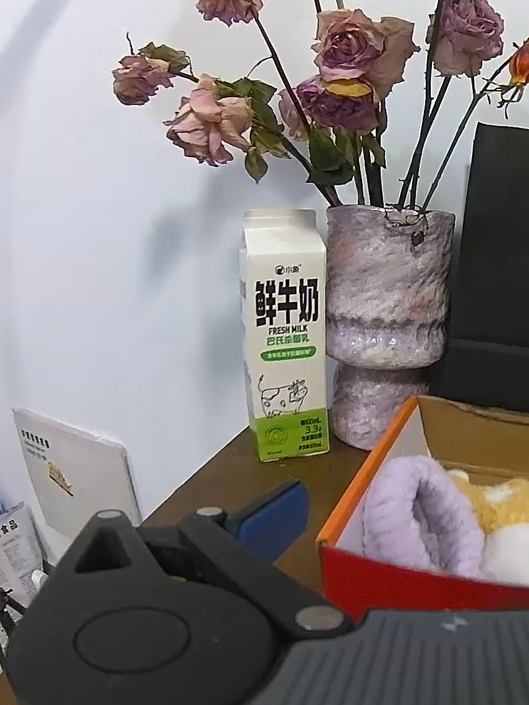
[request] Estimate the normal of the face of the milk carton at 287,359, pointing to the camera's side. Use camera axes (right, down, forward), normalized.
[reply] (0.15, 0.26, -0.95)
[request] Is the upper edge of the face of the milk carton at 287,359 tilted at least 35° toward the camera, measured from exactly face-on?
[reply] No.
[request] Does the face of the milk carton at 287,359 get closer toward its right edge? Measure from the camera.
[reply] No.
